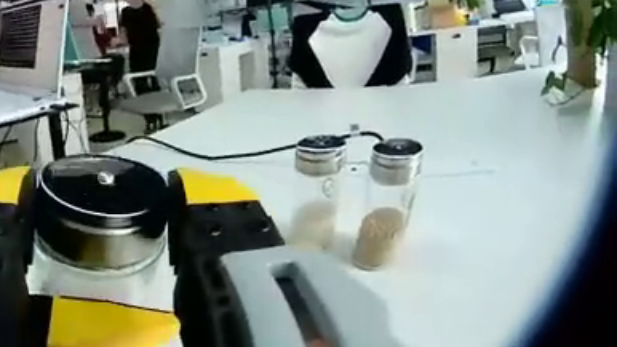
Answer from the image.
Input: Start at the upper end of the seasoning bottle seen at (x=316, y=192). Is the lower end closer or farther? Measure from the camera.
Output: Farther
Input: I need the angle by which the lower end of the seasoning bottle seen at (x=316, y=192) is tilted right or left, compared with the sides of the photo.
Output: Left by 6°
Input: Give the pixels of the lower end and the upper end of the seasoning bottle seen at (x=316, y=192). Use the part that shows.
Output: (x=308, y=248) and (x=320, y=136)
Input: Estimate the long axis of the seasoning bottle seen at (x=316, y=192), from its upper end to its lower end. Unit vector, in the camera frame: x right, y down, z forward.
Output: x=-0.01, y=0.91, z=0.42
